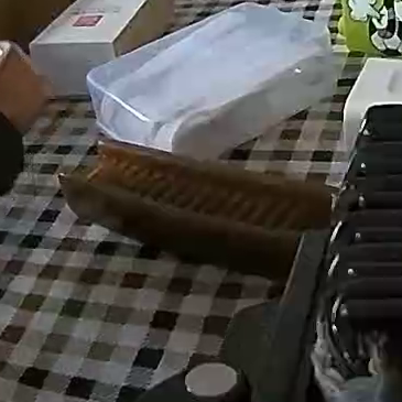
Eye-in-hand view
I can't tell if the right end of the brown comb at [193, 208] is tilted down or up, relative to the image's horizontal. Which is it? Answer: down
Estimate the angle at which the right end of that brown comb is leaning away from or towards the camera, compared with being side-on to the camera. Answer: towards by 33°
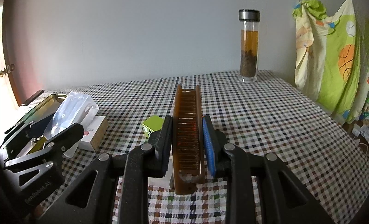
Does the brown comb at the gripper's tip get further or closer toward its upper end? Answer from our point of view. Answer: further
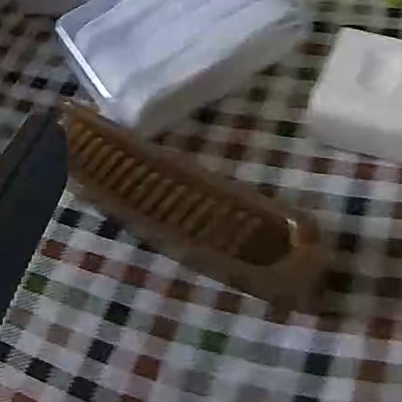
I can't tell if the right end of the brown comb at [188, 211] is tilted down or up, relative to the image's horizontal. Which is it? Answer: down
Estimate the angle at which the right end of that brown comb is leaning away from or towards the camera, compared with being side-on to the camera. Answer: towards by 26°
